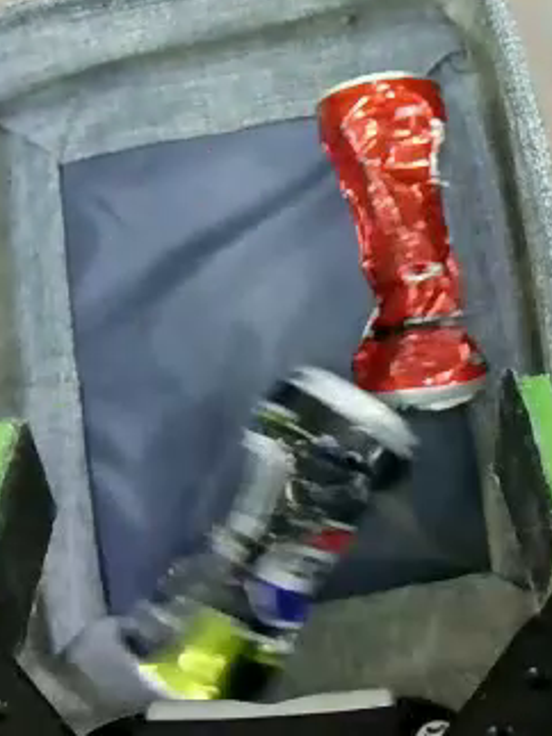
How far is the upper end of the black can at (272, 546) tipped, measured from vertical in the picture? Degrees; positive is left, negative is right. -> -28
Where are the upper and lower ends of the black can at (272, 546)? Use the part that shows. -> (356, 377) and (181, 711)
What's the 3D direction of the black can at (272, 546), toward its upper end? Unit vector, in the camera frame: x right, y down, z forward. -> [0.44, -0.89, 0.11]
